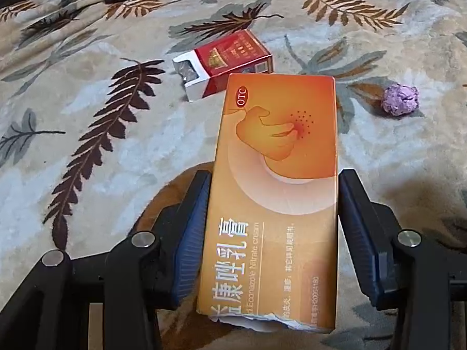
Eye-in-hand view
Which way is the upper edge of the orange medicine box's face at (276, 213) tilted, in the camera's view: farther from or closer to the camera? Farther
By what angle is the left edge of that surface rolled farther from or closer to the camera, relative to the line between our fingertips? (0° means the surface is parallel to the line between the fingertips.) Closer by 2 degrees
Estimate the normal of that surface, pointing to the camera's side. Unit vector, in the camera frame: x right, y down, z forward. x=-0.08, y=-0.35, z=-0.93
